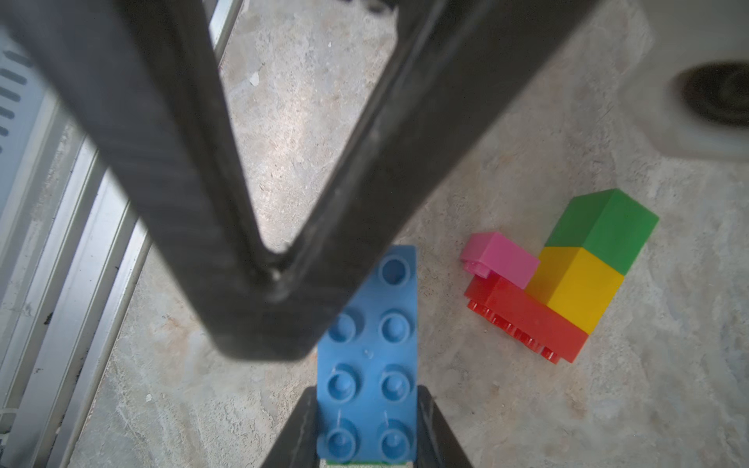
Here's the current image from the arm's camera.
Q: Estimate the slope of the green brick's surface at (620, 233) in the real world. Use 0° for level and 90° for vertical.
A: 4°
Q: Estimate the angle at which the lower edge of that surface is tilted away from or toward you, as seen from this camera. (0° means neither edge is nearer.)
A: 1° away from me
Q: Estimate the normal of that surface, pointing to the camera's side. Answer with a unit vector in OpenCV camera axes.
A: [0.02, 0.00, -1.00]
